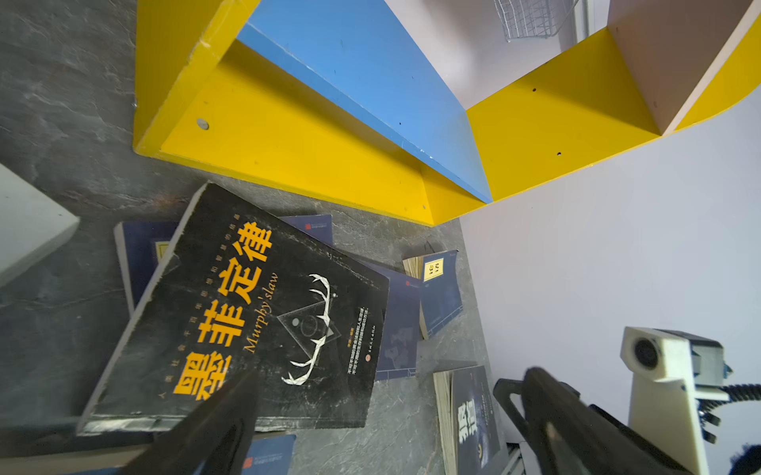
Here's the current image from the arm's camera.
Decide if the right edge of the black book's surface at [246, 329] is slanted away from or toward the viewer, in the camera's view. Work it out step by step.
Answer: Normal (right, down, forward): [0.75, -0.19, -0.63]
Result: Away.
